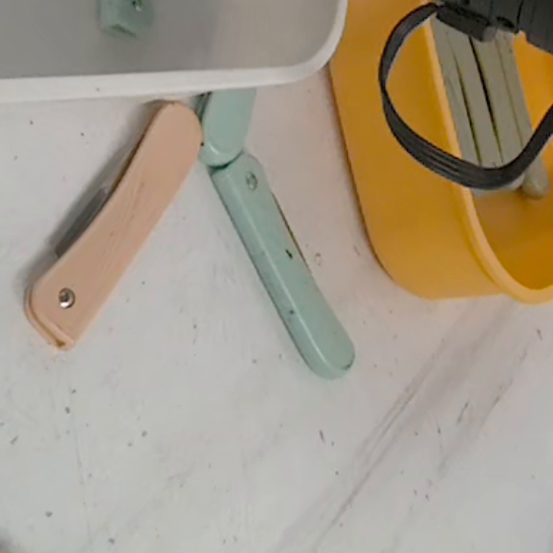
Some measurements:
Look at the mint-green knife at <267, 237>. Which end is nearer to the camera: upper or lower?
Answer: The upper end.
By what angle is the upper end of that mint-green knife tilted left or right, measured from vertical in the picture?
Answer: 26° left.
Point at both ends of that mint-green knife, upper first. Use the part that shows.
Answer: <200, 97> and <336, 378>
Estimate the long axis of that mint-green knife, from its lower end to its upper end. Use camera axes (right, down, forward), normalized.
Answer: x=-0.44, y=-0.84, z=-0.31
